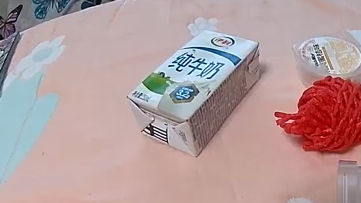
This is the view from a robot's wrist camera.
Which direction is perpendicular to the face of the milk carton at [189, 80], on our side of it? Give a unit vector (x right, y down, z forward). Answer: (-0.18, -0.74, -0.65)
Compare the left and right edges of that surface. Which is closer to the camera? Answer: the right edge
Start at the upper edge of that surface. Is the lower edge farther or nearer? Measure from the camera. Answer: nearer
